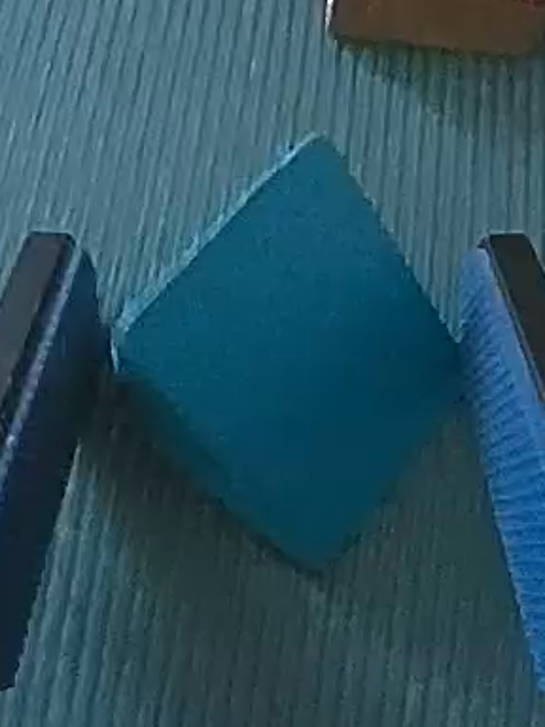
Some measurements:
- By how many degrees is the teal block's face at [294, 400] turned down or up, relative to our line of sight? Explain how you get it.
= Normal (right, down, forward): x=0.46, y=0.16, z=-0.87
Result: down by 12°
